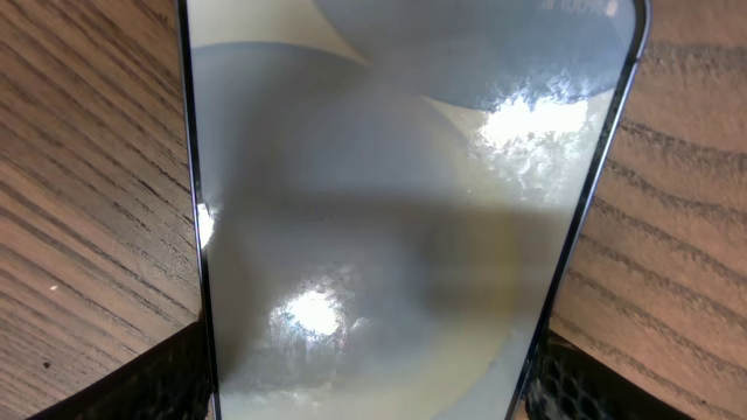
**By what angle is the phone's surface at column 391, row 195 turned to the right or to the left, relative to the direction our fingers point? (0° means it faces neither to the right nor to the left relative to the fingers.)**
0°

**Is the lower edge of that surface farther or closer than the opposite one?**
farther

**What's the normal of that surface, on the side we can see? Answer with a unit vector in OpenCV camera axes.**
x=0.00, y=0.35, z=-0.94

